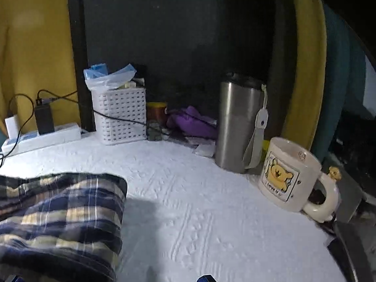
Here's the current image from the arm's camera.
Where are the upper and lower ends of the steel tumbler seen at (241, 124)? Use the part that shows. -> (244, 75) and (234, 173)
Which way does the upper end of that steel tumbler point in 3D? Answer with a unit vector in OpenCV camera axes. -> [0.05, -0.94, -0.35]
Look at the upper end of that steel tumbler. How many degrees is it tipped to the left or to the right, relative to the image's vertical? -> 6 deg right.
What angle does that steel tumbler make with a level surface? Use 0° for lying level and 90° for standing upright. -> 86 deg.
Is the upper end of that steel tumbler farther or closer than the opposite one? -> Closer.
